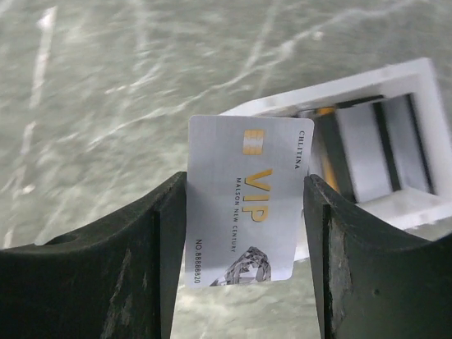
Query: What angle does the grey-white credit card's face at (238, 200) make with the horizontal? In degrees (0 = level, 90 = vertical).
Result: 19 degrees
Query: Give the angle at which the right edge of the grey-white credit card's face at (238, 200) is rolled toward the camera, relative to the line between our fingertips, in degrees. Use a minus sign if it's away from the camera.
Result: -10
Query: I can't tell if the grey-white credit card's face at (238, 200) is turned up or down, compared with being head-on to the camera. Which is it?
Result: down
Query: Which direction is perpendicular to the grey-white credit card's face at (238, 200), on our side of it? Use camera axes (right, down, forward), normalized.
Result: [0.07, 0.36, -0.93]
